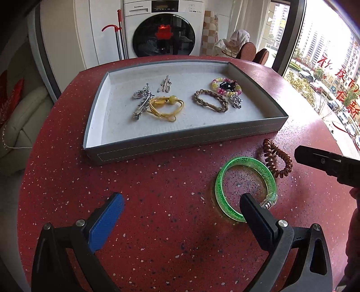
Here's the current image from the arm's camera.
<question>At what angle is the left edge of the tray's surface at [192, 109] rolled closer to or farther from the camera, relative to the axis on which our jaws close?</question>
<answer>2 deg closer</answer>
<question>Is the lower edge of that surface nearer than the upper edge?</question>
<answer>yep</answer>
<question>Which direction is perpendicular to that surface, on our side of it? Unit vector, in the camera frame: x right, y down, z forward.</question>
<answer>[0.04, -0.58, -0.82]</answer>
